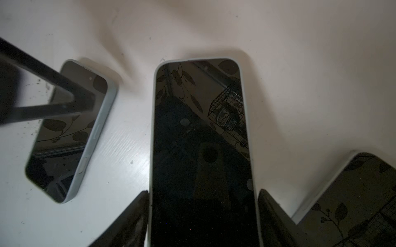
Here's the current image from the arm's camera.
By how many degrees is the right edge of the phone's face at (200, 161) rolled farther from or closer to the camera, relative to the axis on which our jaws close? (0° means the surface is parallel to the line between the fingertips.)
Closer by 3°
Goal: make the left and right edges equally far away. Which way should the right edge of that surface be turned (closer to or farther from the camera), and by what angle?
Turn it farther from the camera by 4°
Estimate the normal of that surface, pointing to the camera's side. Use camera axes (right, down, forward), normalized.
[-0.08, -0.23, -0.97]
